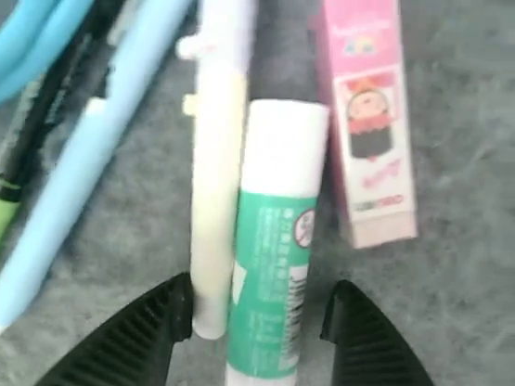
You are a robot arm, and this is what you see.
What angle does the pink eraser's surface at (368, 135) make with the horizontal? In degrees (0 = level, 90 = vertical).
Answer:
1 degree
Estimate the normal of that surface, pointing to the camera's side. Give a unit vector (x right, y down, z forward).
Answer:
(0.01, 0.12, -0.99)
